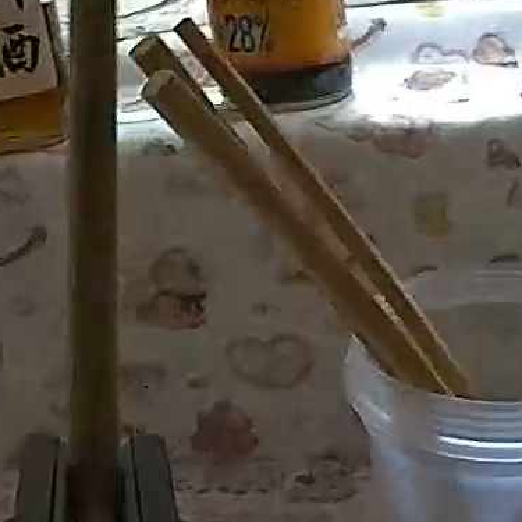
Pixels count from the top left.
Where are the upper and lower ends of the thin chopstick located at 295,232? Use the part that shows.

153,73 and 432,396

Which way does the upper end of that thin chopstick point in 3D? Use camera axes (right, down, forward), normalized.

[-0.53, -0.57, -0.63]

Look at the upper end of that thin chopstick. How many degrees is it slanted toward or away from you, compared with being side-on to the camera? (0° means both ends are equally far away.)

Toward by 42 degrees

